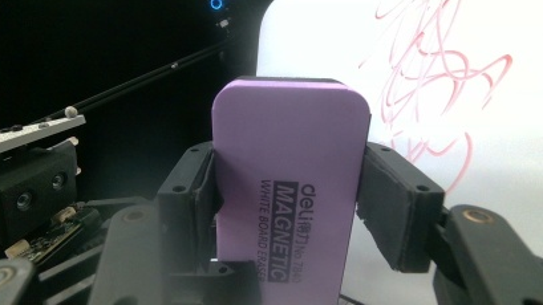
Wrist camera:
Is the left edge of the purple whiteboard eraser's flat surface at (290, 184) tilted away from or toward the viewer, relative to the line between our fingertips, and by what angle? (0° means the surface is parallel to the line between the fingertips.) Away by 1 deg.
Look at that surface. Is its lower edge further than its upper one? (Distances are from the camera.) Yep.
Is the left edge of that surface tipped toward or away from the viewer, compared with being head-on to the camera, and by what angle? Toward by 6 deg.
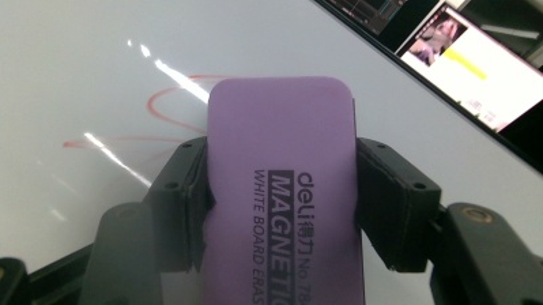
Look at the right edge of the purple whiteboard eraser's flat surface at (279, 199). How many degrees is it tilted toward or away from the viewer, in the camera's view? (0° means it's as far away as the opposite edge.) Away by 1 deg.
